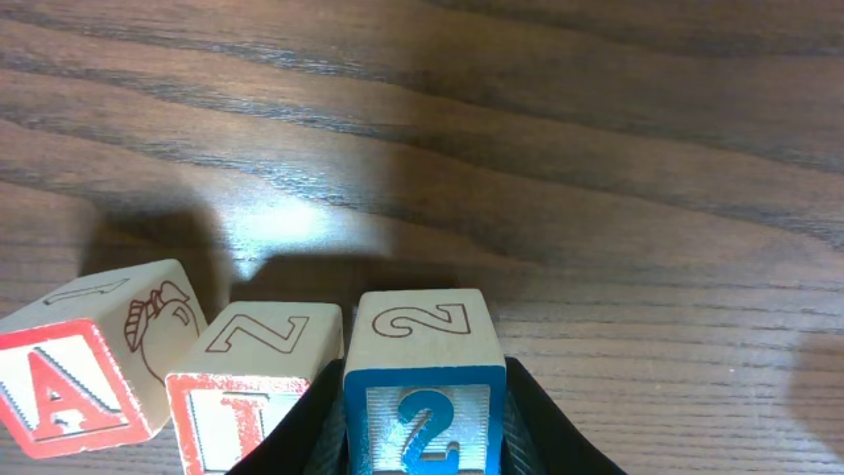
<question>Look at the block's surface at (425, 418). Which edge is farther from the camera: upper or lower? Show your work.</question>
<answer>Normal (right, down, forward): (0.04, 0.29, -0.96)
Result: lower</answer>
